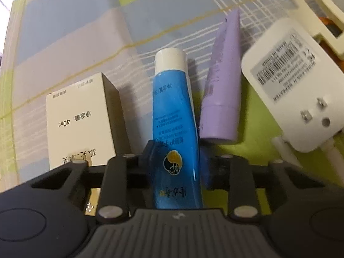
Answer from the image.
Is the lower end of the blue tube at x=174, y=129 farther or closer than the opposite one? Closer.
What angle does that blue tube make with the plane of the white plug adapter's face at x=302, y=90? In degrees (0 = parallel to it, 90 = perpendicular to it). 7 degrees.
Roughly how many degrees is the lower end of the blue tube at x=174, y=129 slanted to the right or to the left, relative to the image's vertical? Right by 4 degrees.
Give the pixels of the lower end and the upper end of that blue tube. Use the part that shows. x=179, y=209 and x=169, y=48
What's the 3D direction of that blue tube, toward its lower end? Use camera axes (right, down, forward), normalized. [0.06, 0.99, -0.15]
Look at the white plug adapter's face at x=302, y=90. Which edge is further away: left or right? Left.
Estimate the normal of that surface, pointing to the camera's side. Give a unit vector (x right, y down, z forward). [-0.72, 0.06, -0.69]
